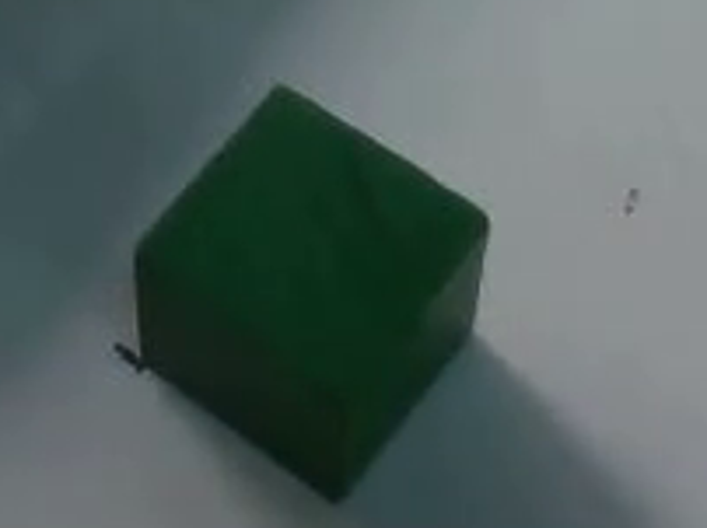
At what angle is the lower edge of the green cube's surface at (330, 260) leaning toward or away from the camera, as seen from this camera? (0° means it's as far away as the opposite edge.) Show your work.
Normal (right, down, forward): [0.08, -0.45, -0.89]
Result: toward by 27°

